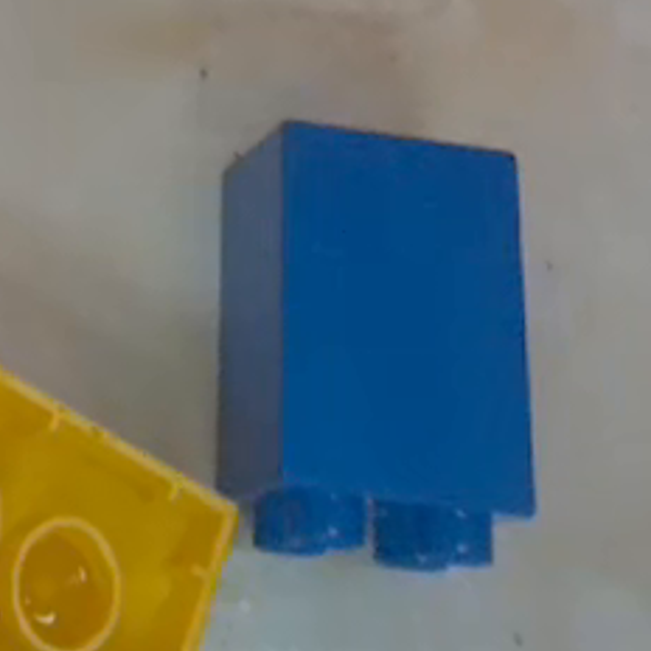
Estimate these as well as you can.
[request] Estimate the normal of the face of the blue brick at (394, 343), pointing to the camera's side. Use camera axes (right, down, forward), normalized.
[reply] (0.29, -0.13, -0.95)
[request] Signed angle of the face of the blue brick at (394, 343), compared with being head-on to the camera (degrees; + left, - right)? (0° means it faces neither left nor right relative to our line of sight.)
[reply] -19
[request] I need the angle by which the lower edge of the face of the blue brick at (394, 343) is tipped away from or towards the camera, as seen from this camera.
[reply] Towards by 8 deg
